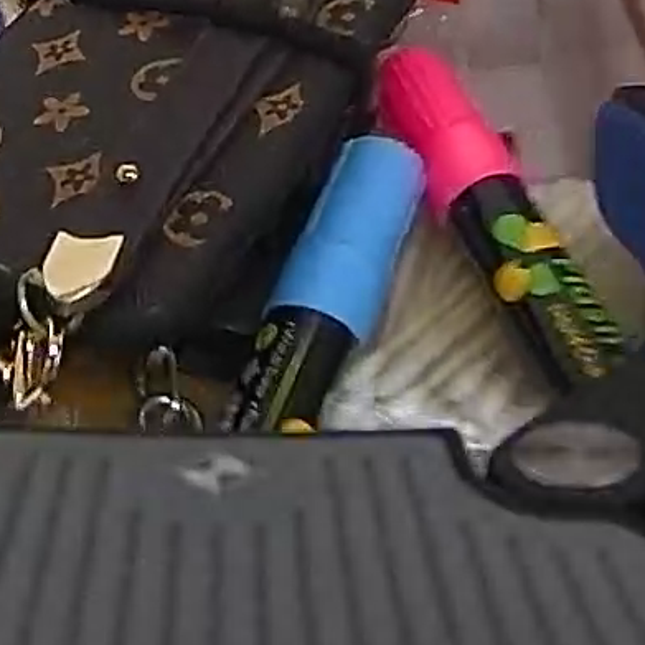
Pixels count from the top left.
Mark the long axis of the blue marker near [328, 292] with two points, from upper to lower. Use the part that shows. [398, 141] and [255, 442]
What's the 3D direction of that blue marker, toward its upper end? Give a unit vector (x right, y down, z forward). (0.37, -0.81, 0.45)
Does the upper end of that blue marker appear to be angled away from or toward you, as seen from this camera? Away from me.
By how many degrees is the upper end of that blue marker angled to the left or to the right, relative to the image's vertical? 25° to the right.
